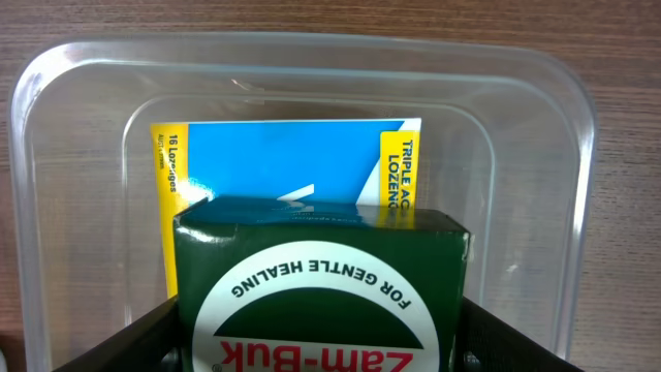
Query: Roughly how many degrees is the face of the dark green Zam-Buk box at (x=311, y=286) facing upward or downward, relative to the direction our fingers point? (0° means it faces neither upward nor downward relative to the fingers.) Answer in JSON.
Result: {"direction": "up", "degrees": 16}
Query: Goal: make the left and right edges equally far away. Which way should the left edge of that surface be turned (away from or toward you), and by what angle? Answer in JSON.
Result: {"turn": "toward", "degrees": 5}
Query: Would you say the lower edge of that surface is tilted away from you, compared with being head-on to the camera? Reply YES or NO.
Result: YES
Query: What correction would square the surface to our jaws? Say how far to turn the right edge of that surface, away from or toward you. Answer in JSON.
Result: {"turn": "away", "degrees": 2}
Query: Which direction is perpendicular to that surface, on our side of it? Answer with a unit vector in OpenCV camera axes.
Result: x=-0.03, y=0.14, z=-0.99
